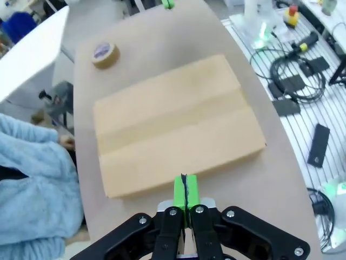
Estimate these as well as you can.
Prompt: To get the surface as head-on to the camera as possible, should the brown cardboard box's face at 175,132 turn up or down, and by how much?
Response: turn it 19 degrees down

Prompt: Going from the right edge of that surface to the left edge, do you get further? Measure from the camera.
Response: yes

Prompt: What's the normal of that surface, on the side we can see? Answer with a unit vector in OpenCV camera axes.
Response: (-0.22, -0.33, -0.92)

